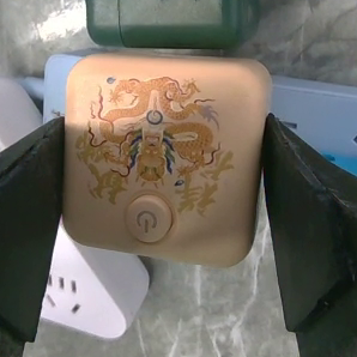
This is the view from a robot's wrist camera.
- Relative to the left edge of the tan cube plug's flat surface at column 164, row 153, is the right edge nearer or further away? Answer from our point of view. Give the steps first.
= Normal (right, down, forward): (-0.15, 0.25, -0.96)
Result: Nearer.
